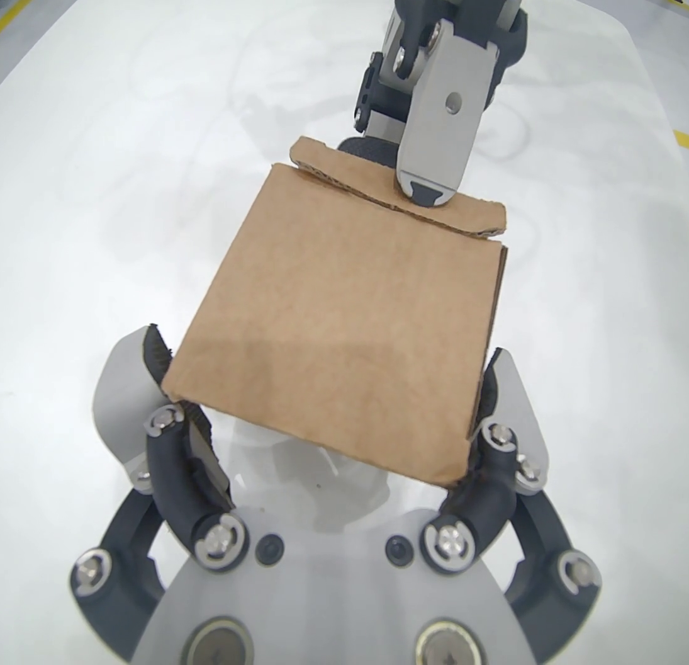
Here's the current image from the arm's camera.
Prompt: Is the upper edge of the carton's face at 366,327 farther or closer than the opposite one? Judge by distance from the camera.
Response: Farther

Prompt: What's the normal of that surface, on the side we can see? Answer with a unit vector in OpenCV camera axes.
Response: x=0.11, y=-0.30, z=-0.95

